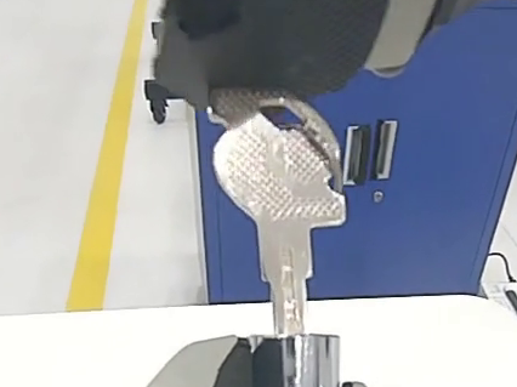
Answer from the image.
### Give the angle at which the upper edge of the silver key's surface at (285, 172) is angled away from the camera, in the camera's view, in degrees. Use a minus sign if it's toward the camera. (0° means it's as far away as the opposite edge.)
5

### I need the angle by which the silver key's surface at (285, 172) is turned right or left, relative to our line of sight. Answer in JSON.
{"direction": "right", "degrees": 4}

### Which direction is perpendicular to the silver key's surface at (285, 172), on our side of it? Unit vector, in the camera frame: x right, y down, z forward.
(0.03, -0.05, -1.00)

